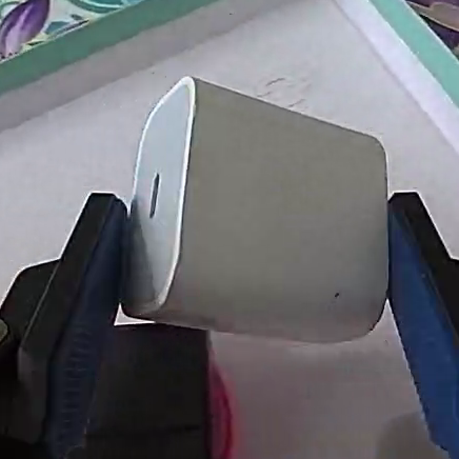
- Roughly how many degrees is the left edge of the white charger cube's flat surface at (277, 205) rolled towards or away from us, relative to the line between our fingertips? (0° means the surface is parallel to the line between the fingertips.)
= 25° towards us
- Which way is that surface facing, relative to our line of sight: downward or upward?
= upward
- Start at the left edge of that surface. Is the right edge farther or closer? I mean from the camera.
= farther
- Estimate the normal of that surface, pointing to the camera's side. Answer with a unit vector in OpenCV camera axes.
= (0.40, -0.22, -0.89)
